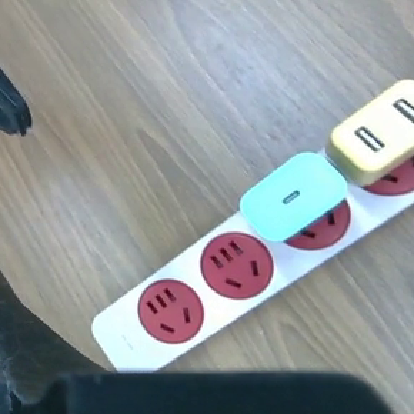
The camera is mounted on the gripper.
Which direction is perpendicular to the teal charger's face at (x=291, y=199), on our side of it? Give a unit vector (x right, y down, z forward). (-0.20, -0.08, -0.98)
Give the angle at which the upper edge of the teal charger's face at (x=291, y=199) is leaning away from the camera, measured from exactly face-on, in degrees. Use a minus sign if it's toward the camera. 5
